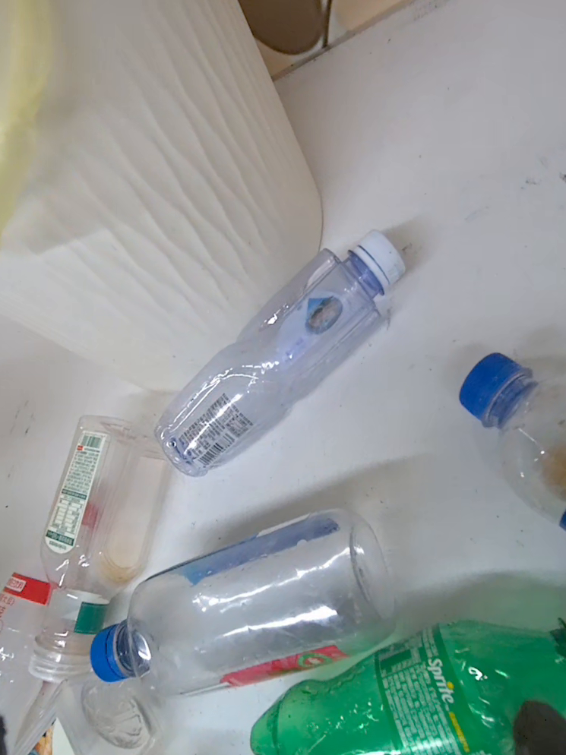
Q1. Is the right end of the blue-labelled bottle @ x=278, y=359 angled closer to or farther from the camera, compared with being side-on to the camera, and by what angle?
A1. 0°

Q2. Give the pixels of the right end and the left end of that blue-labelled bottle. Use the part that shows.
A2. x=393, y=246 and x=172, y=462

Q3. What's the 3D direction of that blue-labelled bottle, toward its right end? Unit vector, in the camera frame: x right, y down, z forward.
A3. x=0.75, y=-0.67, z=-0.01

